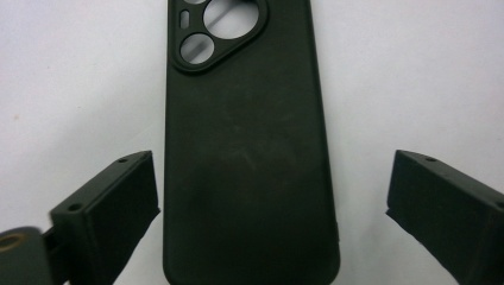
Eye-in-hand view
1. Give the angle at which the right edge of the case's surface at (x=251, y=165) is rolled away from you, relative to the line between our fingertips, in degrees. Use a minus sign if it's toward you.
-6
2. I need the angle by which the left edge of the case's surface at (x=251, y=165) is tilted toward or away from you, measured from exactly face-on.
6° away.
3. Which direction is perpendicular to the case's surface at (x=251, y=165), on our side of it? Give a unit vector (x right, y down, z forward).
(-0.10, -0.20, -0.98)
